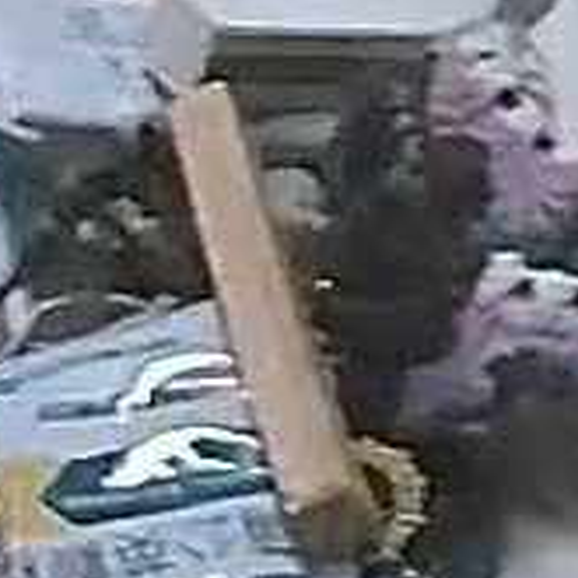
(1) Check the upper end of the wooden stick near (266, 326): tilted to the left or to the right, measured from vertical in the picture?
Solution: left
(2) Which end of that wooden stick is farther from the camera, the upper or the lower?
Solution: upper
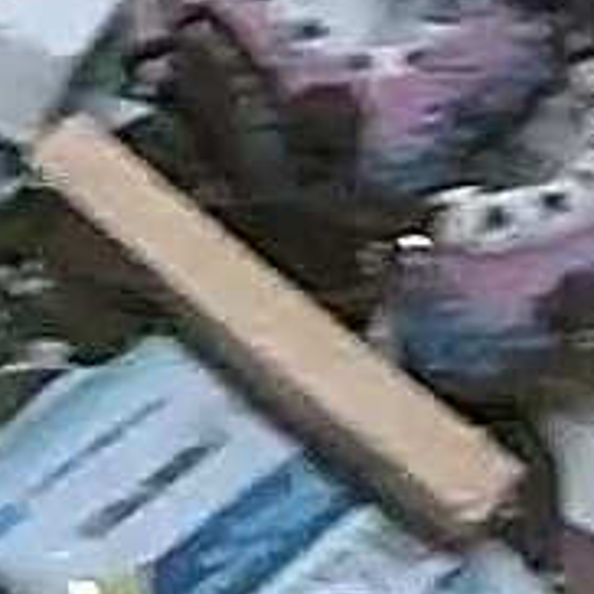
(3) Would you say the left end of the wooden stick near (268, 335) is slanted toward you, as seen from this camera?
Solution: nope
